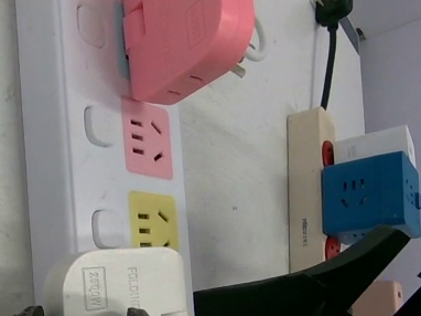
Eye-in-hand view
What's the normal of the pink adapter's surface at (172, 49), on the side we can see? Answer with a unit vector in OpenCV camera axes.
(-0.61, -0.01, -0.79)
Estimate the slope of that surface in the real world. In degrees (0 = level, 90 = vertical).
81 degrees
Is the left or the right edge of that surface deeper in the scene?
left
